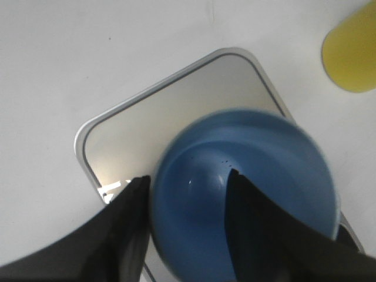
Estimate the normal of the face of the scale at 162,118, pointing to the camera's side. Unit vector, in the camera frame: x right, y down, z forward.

(0.12, -0.06, -0.99)

